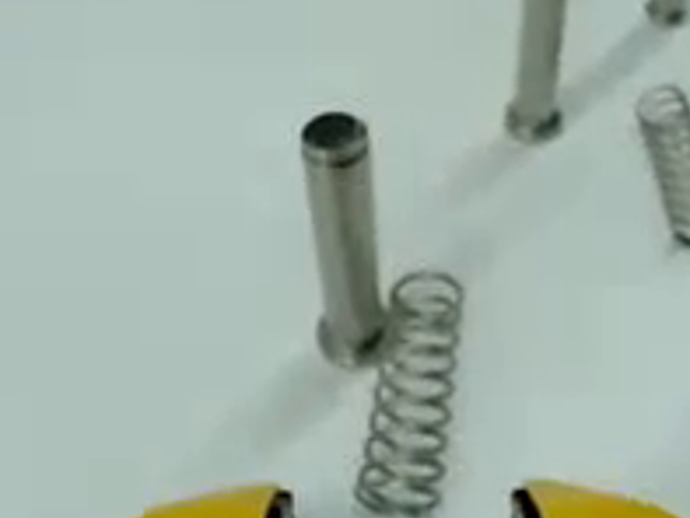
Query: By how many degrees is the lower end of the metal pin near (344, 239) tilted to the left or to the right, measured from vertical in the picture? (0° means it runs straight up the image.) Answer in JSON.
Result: {"direction": "right", "degrees": 5}
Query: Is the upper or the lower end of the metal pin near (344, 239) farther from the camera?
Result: the lower end
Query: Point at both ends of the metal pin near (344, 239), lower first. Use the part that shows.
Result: (356, 365) and (332, 113)
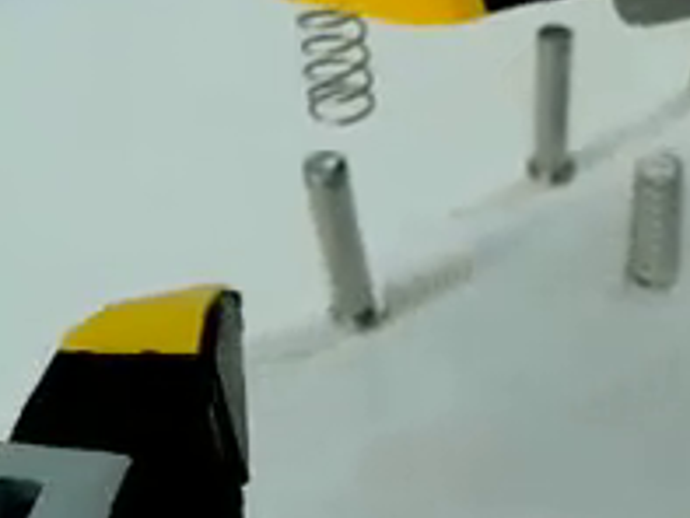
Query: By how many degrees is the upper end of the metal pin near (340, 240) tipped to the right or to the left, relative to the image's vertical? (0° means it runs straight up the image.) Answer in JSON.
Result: {"direction": "left", "degrees": 12}
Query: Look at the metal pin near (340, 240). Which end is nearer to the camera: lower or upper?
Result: the upper end
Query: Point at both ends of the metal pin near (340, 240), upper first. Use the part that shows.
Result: (322, 151) and (360, 328)
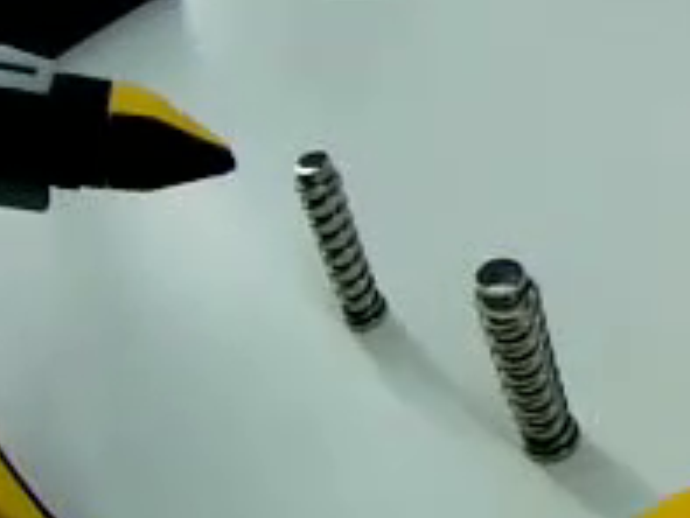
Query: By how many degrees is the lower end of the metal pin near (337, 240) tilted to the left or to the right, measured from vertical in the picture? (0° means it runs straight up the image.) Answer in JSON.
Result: {"direction": "right", "degrees": 19}
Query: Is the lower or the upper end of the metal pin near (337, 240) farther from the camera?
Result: the lower end
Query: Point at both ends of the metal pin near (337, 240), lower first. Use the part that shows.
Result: (371, 326) and (309, 152)
